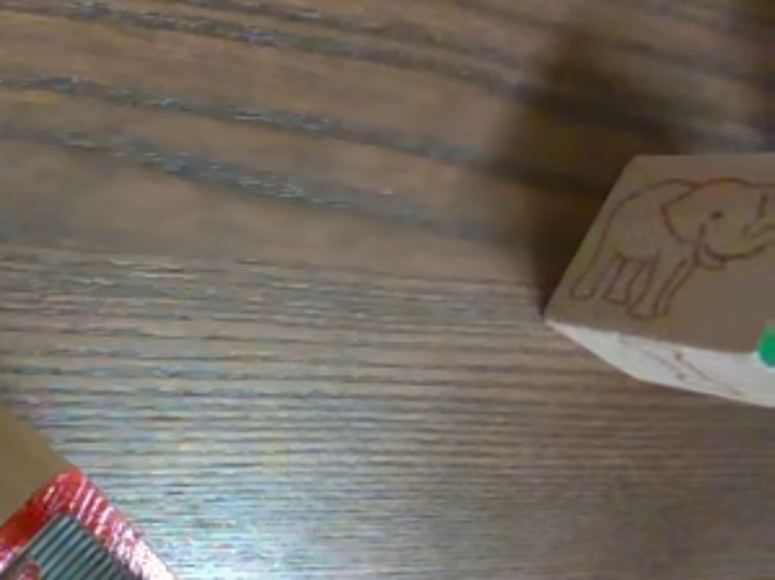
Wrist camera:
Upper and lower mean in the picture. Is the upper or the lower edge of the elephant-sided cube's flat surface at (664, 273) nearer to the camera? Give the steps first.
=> Normal (right, down, forward): [-0.61, -0.41, -0.68]
Result: lower
